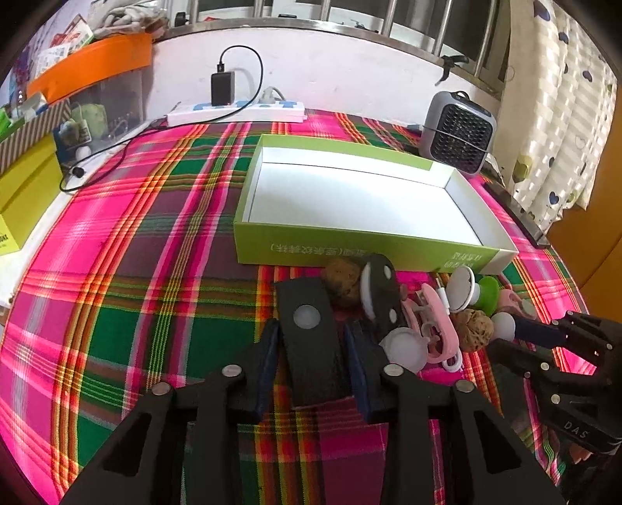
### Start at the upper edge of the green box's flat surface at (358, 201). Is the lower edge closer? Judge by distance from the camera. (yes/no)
yes

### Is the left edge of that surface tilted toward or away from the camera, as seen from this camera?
toward

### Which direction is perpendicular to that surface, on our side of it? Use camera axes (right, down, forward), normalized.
x=0.13, y=-0.65, z=-0.74

